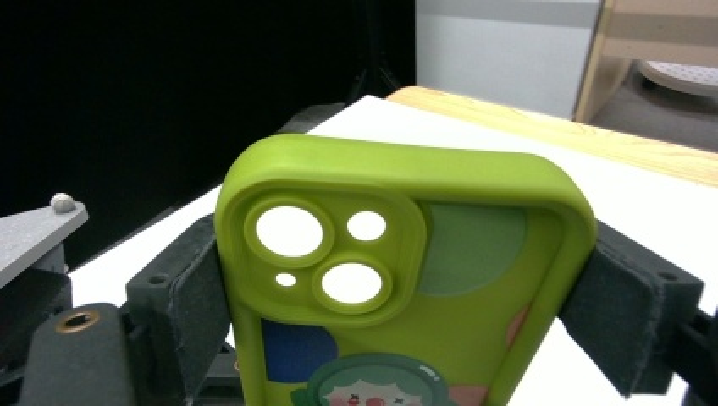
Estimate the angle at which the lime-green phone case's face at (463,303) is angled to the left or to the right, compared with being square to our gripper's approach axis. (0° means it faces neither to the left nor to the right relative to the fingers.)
0°.
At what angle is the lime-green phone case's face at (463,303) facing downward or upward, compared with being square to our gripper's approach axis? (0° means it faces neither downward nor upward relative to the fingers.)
8° downward.
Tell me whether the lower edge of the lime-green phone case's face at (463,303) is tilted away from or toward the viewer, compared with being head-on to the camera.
Away from the viewer.
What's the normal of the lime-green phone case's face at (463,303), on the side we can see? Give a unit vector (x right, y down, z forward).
(0.00, 0.44, -0.90)
